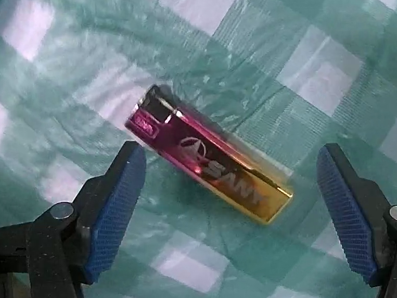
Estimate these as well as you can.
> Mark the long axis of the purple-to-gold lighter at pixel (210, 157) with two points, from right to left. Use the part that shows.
(285, 206) and (137, 104)
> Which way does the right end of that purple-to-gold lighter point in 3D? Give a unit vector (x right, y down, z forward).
x=0.81, y=0.58, z=0.11
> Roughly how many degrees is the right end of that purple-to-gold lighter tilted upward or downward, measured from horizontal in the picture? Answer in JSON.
{"direction": "down", "degrees": 35}
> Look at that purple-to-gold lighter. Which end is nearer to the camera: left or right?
left
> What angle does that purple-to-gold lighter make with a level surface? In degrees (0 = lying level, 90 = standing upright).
1°
